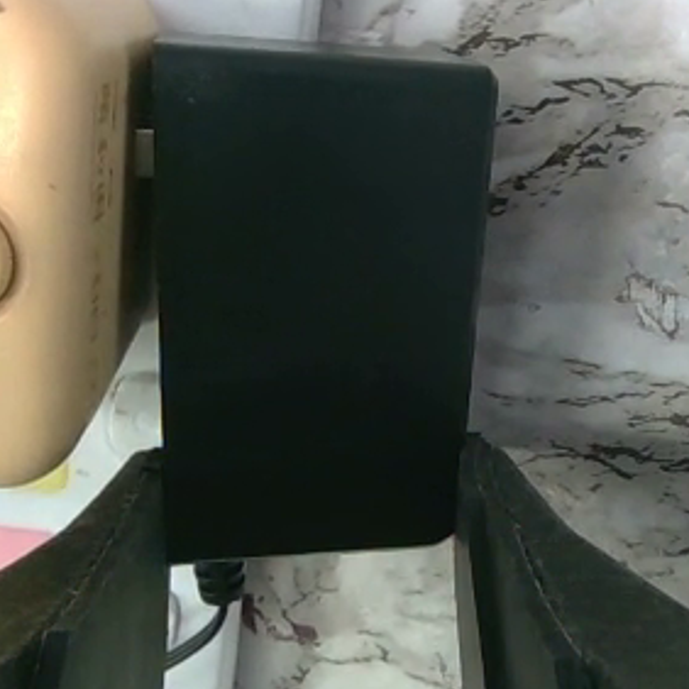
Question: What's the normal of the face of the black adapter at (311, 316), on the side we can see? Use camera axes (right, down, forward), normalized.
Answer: x=0.15, y=0.37, z=-0.92

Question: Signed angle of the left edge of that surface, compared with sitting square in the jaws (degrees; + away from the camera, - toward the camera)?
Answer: -10

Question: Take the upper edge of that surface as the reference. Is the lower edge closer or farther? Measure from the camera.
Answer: farther

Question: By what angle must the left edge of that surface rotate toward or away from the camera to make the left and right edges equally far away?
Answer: turn it 7 degrees away from the camera

